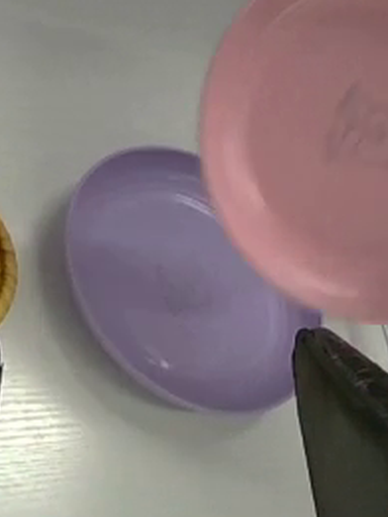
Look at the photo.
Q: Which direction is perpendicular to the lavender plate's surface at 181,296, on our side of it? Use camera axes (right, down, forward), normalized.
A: [0.50, -0.50, -0.71]
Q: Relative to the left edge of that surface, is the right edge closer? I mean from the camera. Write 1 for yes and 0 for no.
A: 0
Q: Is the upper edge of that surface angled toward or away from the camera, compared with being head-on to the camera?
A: away
